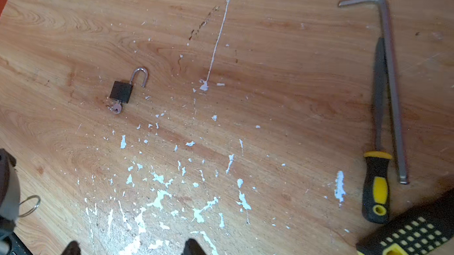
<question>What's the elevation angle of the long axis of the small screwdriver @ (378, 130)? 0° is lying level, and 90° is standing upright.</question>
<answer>6 deg.</answer>
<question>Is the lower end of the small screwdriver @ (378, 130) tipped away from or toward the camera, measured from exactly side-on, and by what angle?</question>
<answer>Toward the camera by 21 deg.</answer>
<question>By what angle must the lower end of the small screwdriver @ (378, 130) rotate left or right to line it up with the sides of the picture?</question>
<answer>Turn it right by 1 deg.</answer>
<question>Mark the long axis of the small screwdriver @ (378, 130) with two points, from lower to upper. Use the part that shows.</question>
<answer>(375, 223) and (380, 37)</answer>
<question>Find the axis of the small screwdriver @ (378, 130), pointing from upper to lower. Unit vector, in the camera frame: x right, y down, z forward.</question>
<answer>[-0.16, 0.94, -0.30]</answer>
